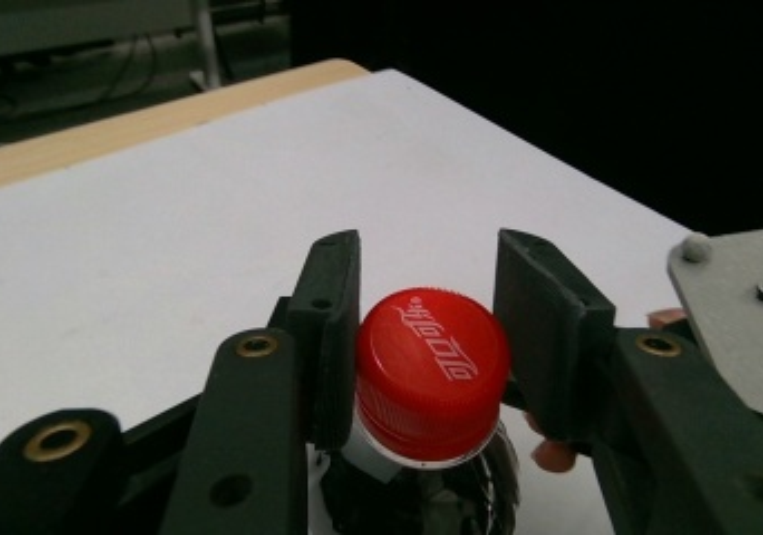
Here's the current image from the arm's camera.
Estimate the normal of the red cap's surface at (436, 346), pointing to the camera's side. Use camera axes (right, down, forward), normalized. x=0.06, y=-0.75, z=-0.66
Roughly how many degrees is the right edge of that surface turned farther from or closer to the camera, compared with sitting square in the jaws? Farther from the camera by 4°.
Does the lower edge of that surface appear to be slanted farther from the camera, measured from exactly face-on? No.
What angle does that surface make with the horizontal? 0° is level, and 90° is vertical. 5°.
